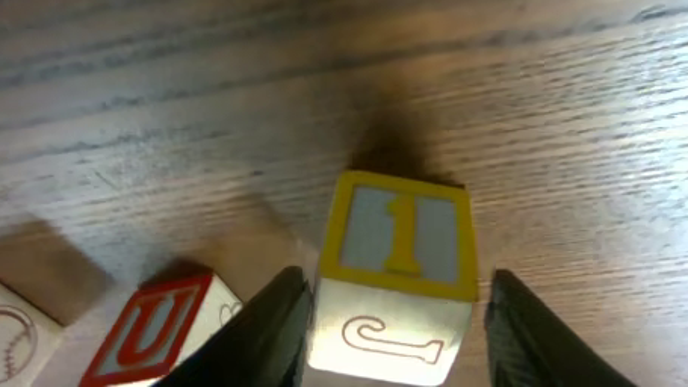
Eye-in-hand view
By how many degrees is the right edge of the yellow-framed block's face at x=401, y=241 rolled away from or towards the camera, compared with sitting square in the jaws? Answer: 7° away from the camera
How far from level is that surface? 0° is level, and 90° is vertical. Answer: 83°
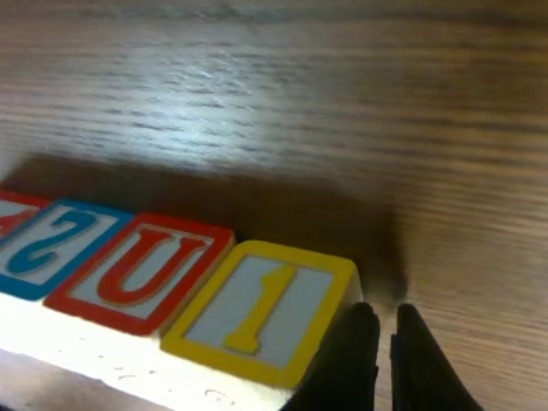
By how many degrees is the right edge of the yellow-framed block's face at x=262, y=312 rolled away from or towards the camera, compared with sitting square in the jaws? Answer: 4° towards the camera
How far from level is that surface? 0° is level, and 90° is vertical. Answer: 87°
